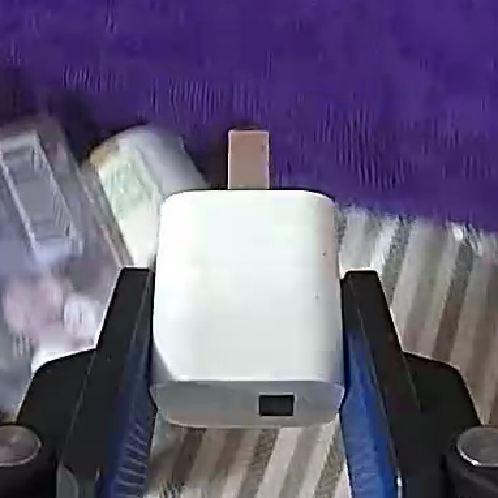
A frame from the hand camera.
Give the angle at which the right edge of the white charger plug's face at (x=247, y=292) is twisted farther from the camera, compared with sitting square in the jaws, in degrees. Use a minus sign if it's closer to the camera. -7
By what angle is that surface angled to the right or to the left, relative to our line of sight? Left by 7 degrees
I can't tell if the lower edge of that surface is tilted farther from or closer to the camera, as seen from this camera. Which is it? Closer
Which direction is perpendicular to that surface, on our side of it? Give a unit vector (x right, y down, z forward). [-0.11, -0.43, -0.90]
